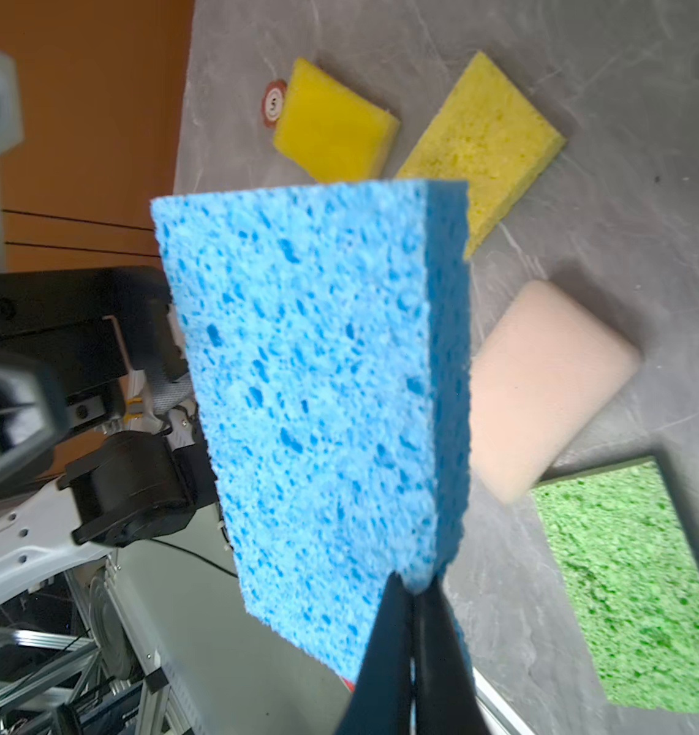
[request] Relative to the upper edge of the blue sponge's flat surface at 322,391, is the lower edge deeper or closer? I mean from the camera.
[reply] deeper
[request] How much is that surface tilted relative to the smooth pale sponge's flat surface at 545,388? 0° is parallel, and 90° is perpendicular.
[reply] 15 degrees
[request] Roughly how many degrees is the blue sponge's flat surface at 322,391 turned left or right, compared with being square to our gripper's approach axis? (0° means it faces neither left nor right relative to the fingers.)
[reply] left by 30 degrees
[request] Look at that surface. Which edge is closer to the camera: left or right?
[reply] right
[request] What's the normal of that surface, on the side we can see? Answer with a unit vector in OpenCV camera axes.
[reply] x=-0.60, y=0.32, z=-0.73
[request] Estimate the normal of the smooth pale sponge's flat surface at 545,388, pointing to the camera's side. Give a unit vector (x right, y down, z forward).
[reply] x=-0.73, y=0.10, z=-0.68
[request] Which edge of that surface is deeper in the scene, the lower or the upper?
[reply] lower
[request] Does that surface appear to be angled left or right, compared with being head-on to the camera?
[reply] left
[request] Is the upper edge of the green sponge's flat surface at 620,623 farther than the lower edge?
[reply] no
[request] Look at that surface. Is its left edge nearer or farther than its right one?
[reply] farther
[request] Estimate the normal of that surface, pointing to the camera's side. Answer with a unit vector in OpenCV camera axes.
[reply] x=-0.74, y=0.11, z=-0.67
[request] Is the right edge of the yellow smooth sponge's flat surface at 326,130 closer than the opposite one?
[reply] yes
